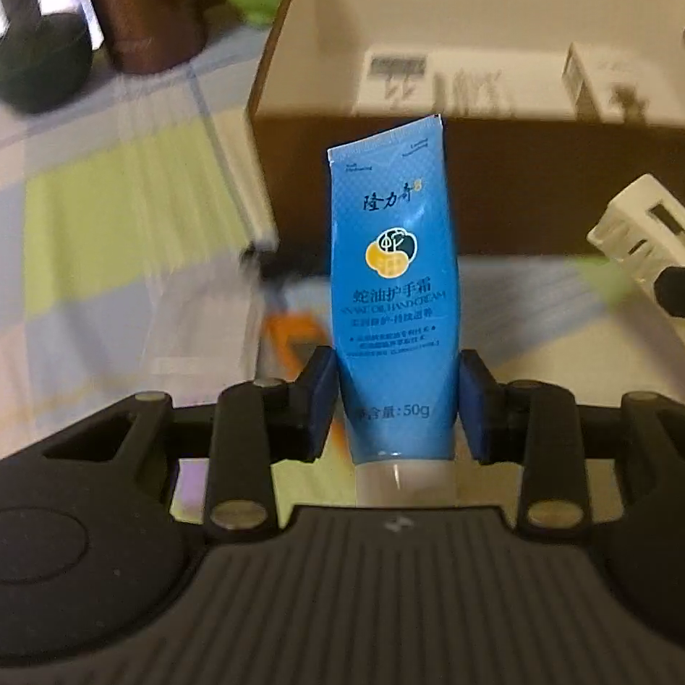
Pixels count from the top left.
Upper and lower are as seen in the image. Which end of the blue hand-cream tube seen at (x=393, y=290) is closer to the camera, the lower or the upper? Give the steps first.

Ends: upper (x=386, y=116); lower (x=401, y=464)
Axis, lower to upper (right, down, forward): [-0.01, -0.97, 0.24]
Result: lower

